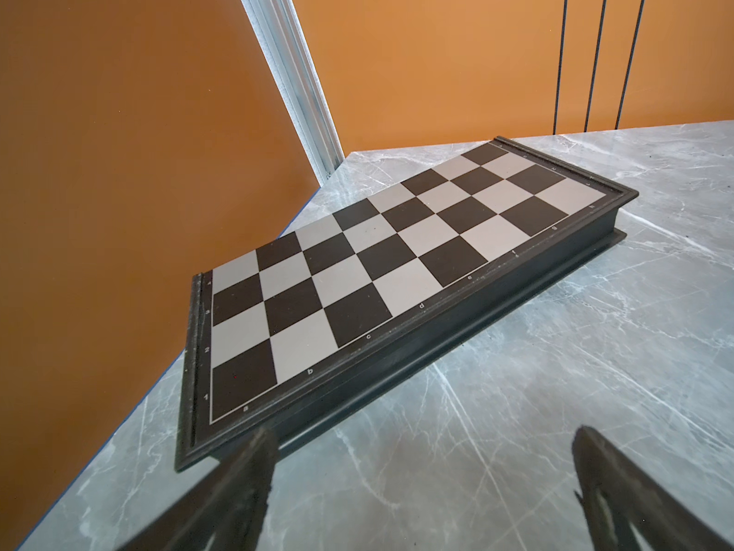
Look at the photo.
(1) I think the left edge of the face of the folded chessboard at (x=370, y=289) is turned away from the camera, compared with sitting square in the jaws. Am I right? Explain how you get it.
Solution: Normal (right, down, forward): [-0.31, -0.72, -0.63]
Line between the fingertips: [0.98, 0.00, -0.19]
Result: yes
